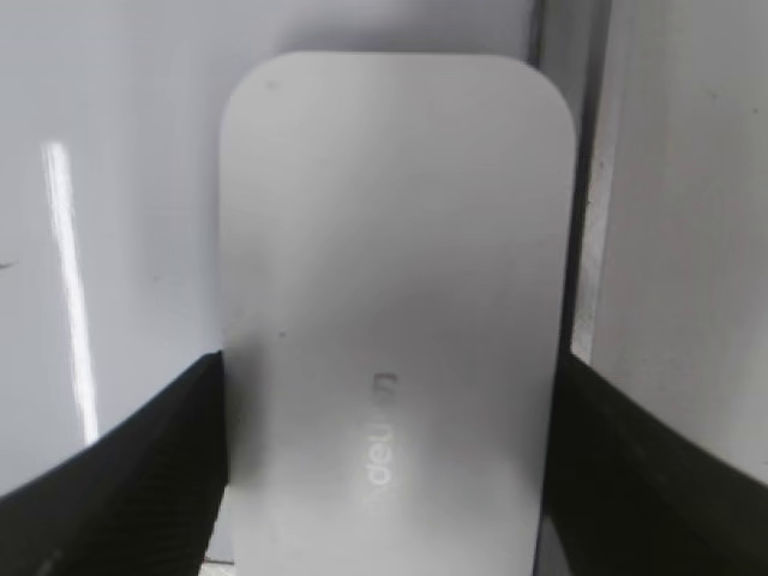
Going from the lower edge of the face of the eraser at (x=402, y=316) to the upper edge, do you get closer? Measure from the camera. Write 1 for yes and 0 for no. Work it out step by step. Normal (right, down, forward): x=-0.03, y=0.19, z=-0.98
Result: 1
